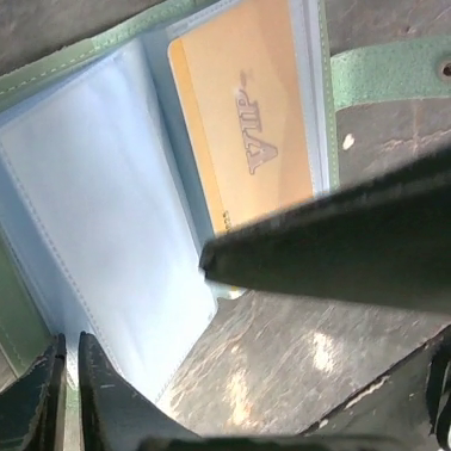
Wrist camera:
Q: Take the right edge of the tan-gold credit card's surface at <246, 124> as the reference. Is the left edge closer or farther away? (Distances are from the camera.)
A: Closer.
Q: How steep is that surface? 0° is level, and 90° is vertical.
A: 5°.
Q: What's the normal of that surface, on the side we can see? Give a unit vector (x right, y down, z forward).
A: x=0.68, y=0.14, z=-0.72
